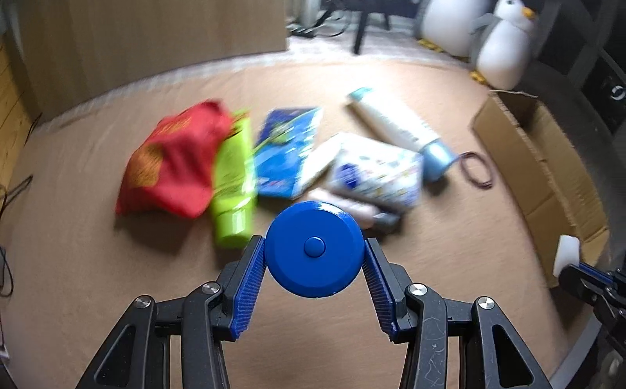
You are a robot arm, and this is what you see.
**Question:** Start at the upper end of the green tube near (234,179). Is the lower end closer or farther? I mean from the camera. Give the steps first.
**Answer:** Ends: lower (230,248); upper (241,110)
Axis, upper to lower (right, down, forward): [0.14, 0.80, -0.58]
Result: closer

